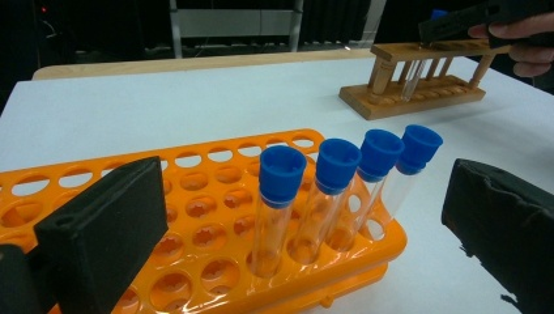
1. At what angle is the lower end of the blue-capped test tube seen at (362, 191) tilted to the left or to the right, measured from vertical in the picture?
24 deg left.
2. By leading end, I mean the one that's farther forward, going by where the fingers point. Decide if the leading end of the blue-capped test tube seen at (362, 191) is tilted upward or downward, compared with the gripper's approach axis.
Down.
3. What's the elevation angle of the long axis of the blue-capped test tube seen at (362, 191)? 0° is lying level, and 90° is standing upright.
89 deg.
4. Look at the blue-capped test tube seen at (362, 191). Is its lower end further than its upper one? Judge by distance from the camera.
Yes.
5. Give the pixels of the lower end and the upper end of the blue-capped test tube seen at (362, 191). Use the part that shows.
(336, 250) and (388, 131)
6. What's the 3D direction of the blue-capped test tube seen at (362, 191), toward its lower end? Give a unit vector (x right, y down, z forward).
(-0.11, 0.76, 0.64)
